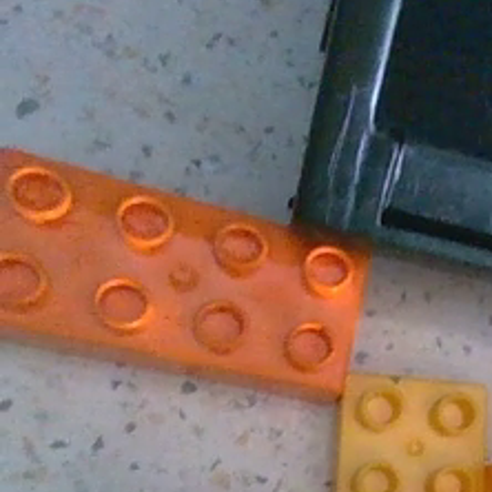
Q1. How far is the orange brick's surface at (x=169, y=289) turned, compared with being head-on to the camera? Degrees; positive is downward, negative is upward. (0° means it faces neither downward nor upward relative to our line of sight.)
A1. -12

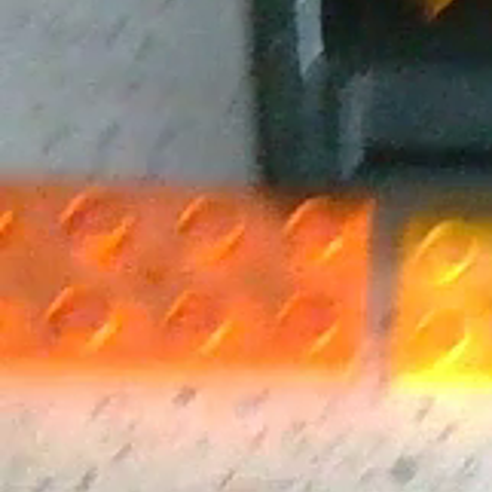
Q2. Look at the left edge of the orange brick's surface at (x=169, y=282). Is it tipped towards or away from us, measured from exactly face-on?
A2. away from us

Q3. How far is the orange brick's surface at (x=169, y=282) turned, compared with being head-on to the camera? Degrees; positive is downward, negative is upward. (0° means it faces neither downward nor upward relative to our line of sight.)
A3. -11

